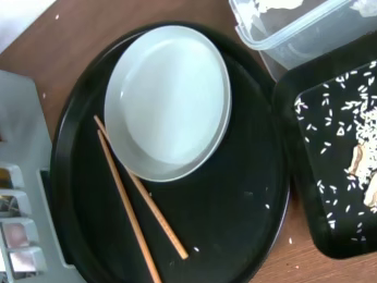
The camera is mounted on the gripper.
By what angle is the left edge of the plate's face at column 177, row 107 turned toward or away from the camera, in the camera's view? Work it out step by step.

Normal (right, down, forward): (-0.57, -0.13, -0.81)
Result: 37 deg away.

